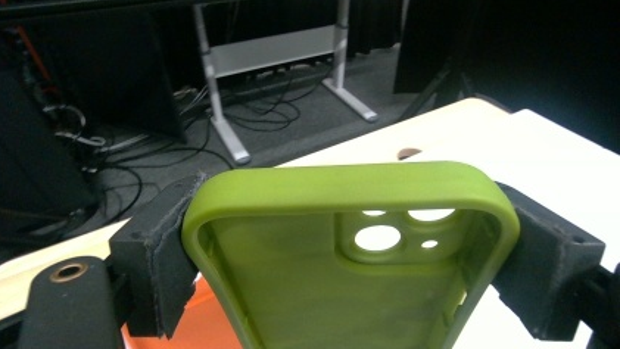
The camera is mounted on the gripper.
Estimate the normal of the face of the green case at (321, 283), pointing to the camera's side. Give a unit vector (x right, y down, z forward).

(0.01, 0.60, -0.80)

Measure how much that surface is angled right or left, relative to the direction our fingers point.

0 degrees

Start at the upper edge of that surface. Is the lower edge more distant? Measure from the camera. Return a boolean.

true

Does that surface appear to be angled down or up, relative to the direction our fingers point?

down

